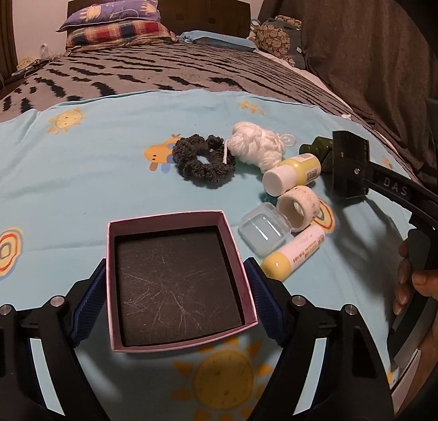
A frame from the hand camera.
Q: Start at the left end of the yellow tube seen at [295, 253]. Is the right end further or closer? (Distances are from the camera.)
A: Further.
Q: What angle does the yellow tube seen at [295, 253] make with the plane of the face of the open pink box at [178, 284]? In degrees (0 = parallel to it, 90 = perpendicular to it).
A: 1 deg.
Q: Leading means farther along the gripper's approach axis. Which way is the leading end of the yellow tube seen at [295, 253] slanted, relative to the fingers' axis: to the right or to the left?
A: Right.
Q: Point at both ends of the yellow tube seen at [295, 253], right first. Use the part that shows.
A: [322, 227] and [266, 276]
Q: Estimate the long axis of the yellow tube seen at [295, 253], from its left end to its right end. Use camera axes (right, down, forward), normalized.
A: x=0.80, y=-0.40, z=0.44
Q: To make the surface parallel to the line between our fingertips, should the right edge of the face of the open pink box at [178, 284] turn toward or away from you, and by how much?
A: Turn it 1 deg away from me.
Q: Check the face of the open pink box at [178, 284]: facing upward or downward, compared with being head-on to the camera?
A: Up.
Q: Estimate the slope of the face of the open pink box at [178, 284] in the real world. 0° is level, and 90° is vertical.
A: 4 deg.
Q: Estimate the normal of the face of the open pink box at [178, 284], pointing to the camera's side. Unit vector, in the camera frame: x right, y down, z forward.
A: x=0.14, y=-0.62, z=-0.77
